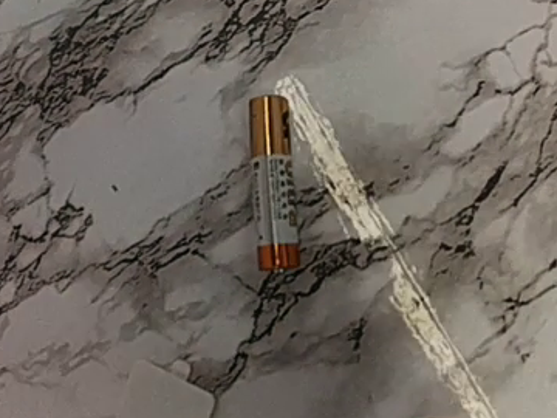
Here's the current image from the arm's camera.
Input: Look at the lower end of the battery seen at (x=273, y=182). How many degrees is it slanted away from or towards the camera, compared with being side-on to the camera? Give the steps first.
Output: Ends: lower (x=281, y=270); upper (x=267, y=95)
Axis, upper to lower (right, down, forward): (0.09, 0.99, -0.14)
Result: towards by 11°
